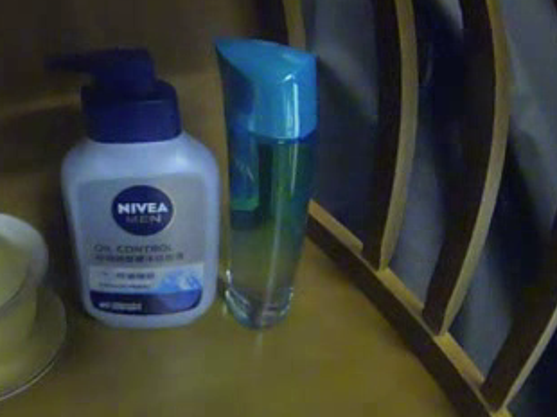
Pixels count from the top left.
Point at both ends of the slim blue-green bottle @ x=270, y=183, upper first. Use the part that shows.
x=268, y=40 and x=250, y=326
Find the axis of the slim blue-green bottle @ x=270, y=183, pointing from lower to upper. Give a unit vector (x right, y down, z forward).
x=0.13, y=-0.83, z=-0.55
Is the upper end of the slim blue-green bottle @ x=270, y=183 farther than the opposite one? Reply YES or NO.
NO
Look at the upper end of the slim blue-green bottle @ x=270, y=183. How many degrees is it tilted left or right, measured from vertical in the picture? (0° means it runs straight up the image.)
right by 3 deg
